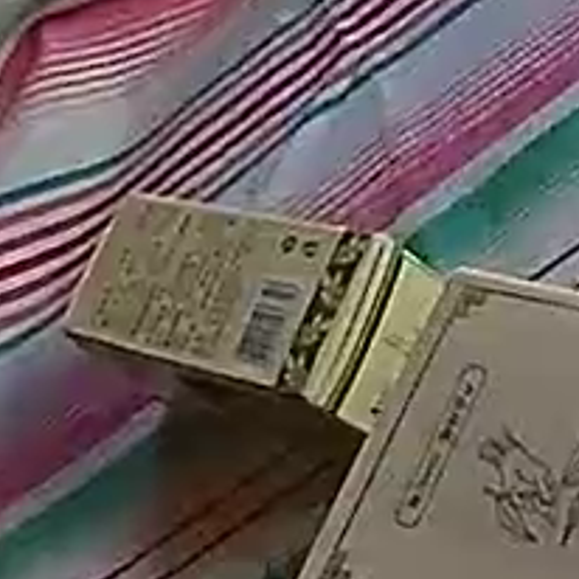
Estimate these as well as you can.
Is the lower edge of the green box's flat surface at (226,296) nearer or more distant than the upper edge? Nearer.
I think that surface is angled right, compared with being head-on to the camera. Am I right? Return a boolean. False
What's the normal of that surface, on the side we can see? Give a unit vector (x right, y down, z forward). x=-0.63, y=-0.44, z=-0.64
